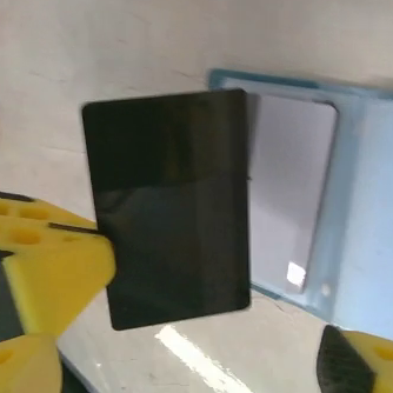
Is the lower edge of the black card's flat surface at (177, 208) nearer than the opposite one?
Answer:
Nope
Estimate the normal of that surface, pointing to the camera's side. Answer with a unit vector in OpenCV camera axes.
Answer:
x=0.08, y=0.35, z=-0.93
